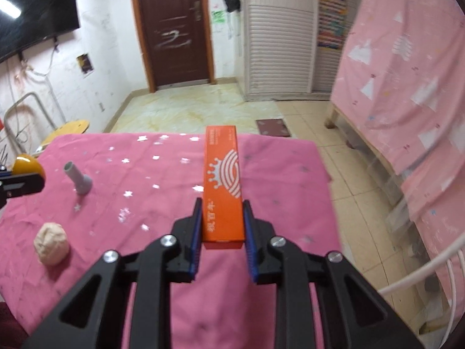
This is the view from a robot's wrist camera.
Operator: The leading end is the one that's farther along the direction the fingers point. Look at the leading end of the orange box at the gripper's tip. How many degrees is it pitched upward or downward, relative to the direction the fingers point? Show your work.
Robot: Ends: upper (221,126); lower (224,248)
Axis, lower to upper (right, down, forward): (-0.05, -0.84, 0.55)
Fingers: (-0.05, -0.32, 0.95)
Result: 38 degrees upward
